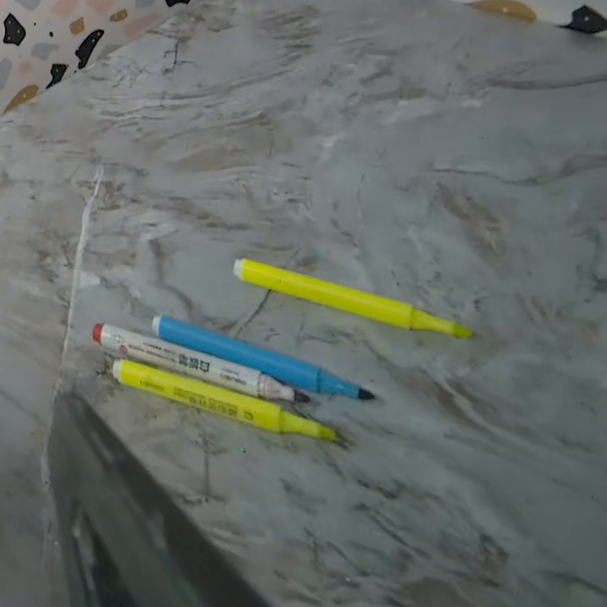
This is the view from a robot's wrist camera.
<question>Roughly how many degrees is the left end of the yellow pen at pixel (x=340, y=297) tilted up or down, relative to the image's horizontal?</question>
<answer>Up by 16 degrees.</answer>
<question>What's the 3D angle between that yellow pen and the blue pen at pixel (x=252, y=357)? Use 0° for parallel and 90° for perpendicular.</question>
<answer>3 degrees.</answer>
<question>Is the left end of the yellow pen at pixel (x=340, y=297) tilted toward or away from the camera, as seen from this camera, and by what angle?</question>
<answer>Away by 6 degrees.</answer>
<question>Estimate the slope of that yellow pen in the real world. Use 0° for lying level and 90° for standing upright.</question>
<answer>1 degree.</answer>
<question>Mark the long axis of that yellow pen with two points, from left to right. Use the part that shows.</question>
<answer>(x=233, y=267) and (x=472, y=335)</answer>
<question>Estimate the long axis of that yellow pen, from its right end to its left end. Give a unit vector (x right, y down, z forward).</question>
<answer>x=-0.96, y=-0.22, z=0.14</answer>
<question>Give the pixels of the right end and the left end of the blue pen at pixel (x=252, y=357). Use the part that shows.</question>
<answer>(x=373, y=399) and (x=152, y=323)</answer>
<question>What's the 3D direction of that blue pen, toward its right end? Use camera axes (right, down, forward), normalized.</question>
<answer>x=0.97, y=0.20, z=-0.11</answer>
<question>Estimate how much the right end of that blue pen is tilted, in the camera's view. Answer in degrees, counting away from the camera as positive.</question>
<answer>-9</answer>
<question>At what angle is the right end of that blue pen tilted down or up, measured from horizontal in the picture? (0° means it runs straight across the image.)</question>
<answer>Down by 19 degrees.</answer>
